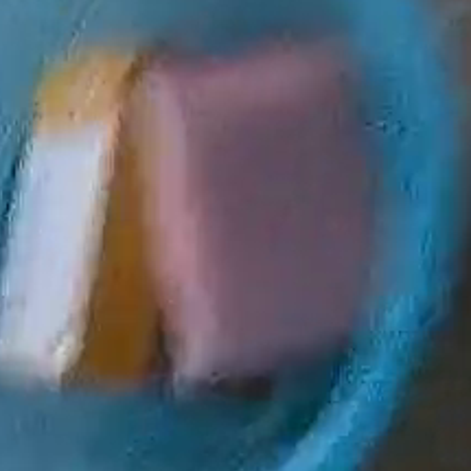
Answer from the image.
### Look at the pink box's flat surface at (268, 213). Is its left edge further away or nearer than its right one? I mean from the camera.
Nearer.

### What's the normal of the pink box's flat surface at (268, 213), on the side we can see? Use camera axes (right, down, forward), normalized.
x=0.49, y=-0.06, z=-0.87

